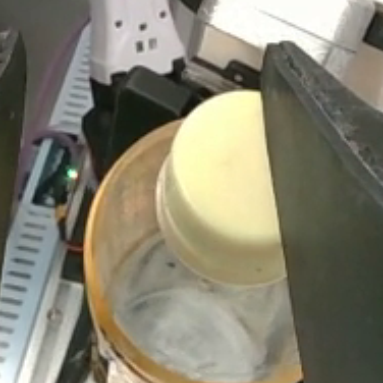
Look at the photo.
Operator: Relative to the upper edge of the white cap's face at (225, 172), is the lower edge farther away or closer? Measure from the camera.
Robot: Closer.
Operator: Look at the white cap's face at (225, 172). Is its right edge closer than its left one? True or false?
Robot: False.
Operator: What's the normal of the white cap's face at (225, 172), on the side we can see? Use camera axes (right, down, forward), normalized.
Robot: [0.10, -0.39, -0.92]
